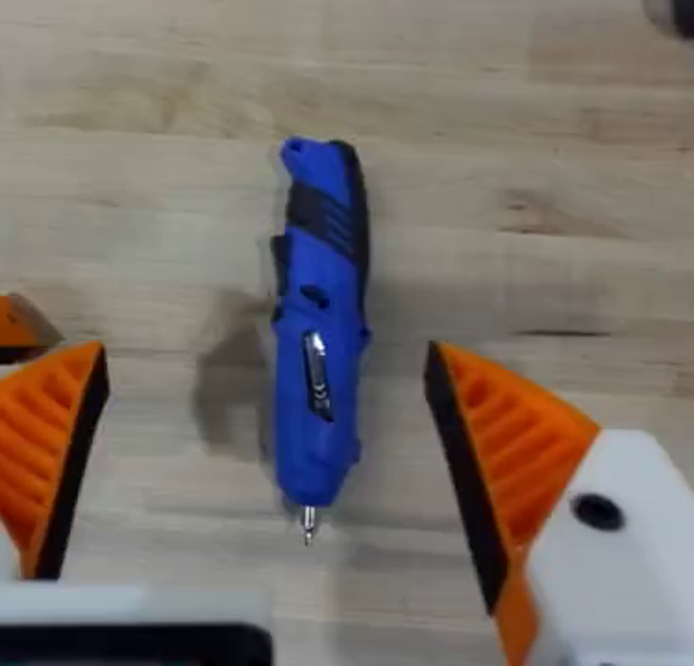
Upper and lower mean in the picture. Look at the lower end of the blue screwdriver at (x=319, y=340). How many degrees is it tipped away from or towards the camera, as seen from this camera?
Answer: 3 degrees towards the camera
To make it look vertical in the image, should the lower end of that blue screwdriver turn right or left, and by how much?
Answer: Turn it 4 degrees right
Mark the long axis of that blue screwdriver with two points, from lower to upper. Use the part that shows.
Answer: (x=306, y=544) and (x=333, y=139)
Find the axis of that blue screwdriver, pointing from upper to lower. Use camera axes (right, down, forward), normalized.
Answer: [-0.06, 1.00, -0.06]
